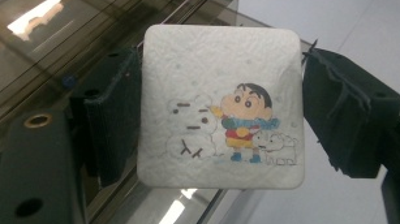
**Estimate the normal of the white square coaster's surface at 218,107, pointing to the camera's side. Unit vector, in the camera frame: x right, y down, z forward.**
(0.04, -0.12, -0.99)

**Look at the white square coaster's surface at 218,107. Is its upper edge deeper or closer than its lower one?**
deeper

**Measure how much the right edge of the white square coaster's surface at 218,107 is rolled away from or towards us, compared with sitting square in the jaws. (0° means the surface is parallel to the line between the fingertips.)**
3° away

